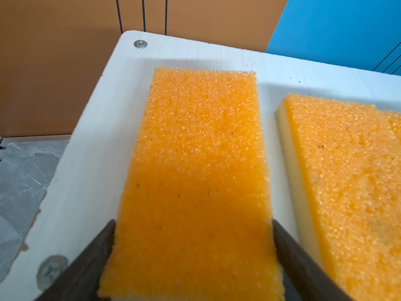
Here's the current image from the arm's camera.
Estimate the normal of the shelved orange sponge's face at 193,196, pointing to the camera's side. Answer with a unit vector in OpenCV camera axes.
(0.08, -0.42, -0.90)
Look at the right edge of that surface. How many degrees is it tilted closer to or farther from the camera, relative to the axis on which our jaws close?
Farther from the camera by 2 degrees.
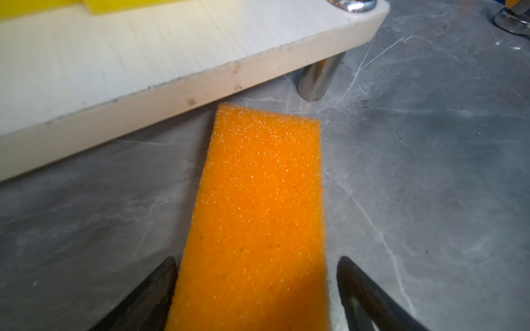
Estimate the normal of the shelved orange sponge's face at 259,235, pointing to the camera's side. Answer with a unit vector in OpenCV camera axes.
(0.14, -0.41, -0.90)
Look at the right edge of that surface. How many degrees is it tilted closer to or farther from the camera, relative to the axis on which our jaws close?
Farther from the camera by 5 degrees.
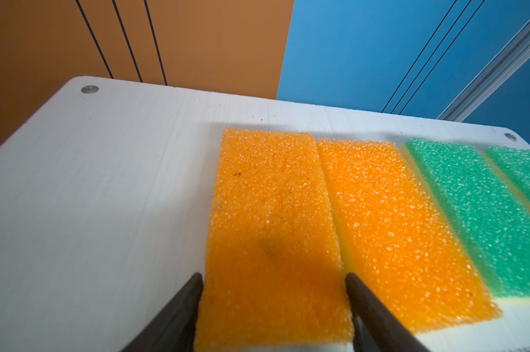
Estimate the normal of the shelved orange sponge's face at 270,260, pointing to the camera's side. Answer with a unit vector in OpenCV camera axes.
(0.09, -0.66, -0.75)
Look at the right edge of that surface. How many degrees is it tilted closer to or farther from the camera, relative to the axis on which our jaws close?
Farther from the camera by 7 degrees.
